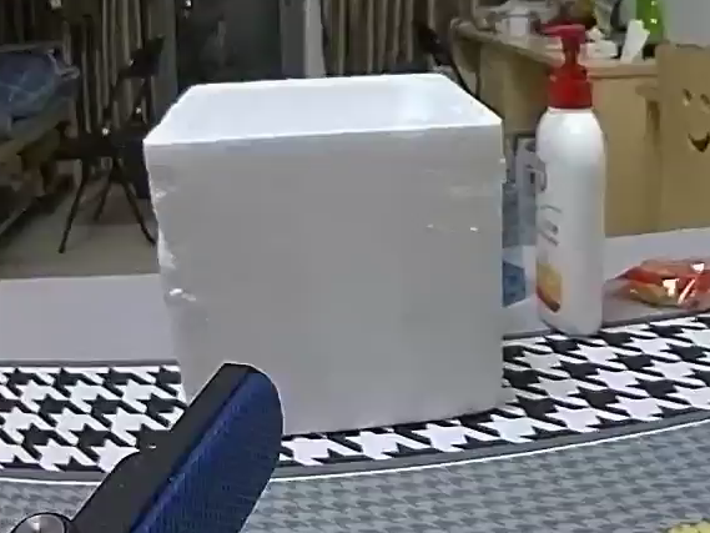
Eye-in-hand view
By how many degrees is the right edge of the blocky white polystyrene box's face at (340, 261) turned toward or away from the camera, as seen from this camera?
Away from the camera by 3°.
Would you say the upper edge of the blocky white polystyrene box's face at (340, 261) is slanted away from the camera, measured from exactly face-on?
No.
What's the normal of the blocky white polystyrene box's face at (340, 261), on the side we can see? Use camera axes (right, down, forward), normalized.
[0.07, 0.36, -0.93]
